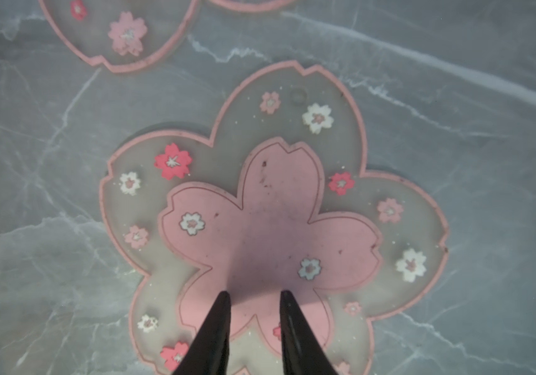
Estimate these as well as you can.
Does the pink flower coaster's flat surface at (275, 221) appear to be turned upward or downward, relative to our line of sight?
downward
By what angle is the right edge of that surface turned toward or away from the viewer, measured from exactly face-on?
away from the viewer by 4°
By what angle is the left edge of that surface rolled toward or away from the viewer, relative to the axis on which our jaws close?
away from the viewer by 1°
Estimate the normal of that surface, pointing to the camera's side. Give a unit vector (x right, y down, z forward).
x=0.04, y=0.18, z=-0.98
